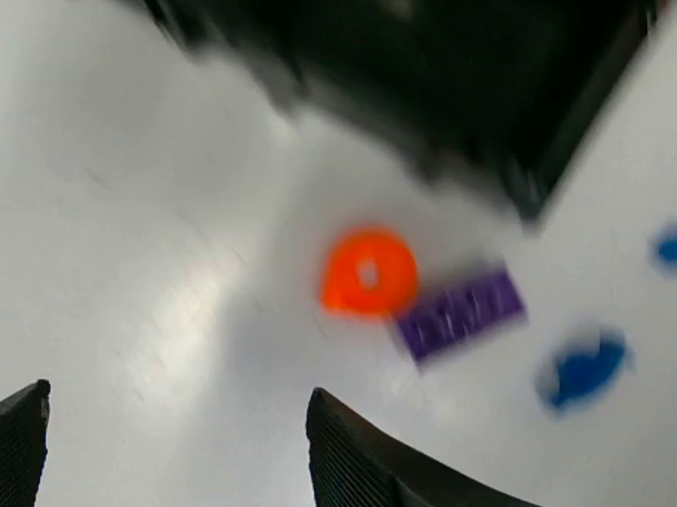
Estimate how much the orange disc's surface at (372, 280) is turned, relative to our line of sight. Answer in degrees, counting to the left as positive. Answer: -8
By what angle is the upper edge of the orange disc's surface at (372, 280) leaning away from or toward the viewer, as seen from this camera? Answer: 0 degrees
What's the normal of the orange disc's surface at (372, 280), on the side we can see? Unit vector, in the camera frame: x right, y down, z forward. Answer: x=0.09, y=-0.04, z=-0.99
